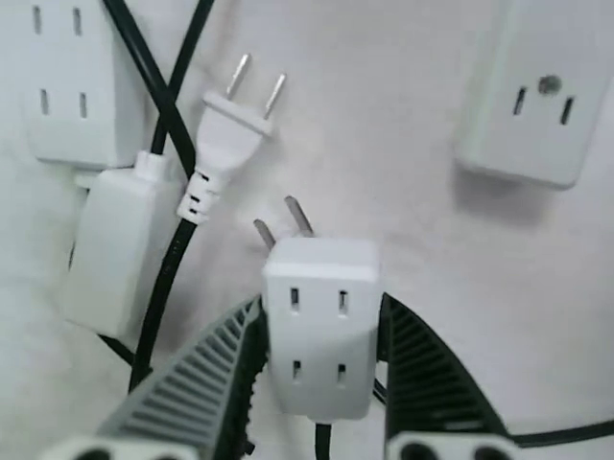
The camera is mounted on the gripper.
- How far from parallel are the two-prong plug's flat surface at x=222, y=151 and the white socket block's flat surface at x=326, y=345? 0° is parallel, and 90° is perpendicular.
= 10°.
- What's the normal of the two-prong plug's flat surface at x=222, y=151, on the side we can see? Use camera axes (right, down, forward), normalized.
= (0.00, 0.22, -0.98)
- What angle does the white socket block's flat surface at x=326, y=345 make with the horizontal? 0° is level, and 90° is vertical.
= 5°.
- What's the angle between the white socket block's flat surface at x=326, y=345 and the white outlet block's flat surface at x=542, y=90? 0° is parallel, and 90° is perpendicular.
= 6°.
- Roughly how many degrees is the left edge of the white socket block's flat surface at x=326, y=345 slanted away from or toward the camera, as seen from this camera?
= Away by 6°.
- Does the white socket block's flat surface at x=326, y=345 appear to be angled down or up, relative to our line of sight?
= Down.
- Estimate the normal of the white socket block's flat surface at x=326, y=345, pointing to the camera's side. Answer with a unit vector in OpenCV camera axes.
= (-0.13, 0.33, -0.94)
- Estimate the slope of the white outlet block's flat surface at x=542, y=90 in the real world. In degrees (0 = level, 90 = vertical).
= 5°.
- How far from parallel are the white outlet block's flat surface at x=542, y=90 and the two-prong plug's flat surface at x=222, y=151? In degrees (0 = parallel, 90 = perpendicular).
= 5°.
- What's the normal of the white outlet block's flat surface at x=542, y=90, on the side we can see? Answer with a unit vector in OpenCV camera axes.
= (-0.05, 0.28, -0.96)
